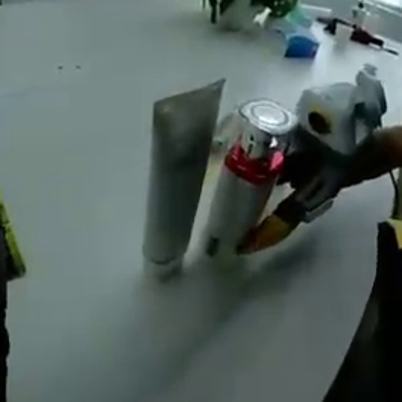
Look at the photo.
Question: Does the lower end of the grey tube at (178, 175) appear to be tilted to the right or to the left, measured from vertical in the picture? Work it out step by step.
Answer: Ends: lower (159, 275); upper (196, 74)
Result: left

